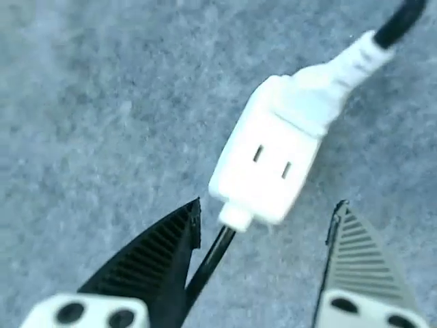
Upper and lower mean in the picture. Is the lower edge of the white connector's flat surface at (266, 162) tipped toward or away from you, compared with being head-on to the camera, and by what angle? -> Away by 4 deg
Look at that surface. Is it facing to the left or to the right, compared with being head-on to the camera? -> Right
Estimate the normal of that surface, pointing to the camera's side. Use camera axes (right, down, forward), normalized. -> [0.10, 0.07, -0.99]
